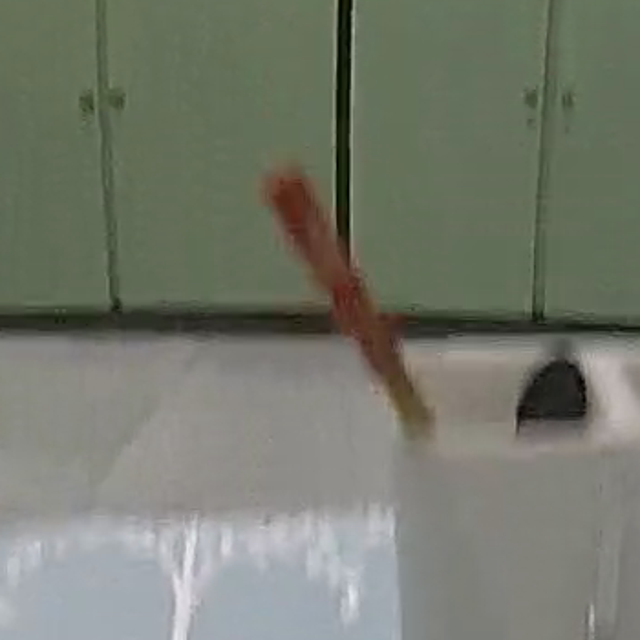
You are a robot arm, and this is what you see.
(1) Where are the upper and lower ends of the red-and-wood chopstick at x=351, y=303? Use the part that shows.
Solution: x=275, y=171 and x=428, y=435
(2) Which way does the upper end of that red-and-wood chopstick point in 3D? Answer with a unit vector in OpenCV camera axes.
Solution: (-0.45, -0.72, -0.53)
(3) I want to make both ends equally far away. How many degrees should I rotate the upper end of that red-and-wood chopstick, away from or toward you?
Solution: turn it away from me by 33 deg
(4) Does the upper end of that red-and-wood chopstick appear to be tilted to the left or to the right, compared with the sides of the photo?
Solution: to the left
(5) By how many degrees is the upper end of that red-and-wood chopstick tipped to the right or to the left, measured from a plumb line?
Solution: to the left by 25 deg
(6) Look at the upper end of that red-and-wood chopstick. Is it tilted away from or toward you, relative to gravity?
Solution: toward me
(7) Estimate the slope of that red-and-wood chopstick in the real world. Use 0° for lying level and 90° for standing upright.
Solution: 61 deg
